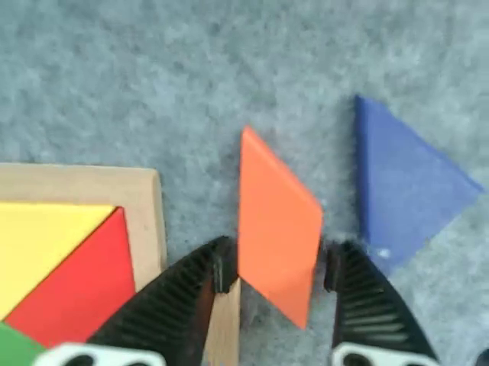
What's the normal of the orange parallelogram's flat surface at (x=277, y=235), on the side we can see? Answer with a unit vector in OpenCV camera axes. (-0.09, 0.40, -0.91)
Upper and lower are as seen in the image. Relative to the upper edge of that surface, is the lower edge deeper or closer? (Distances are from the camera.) deeper
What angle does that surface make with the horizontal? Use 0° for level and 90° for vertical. 2 degrees
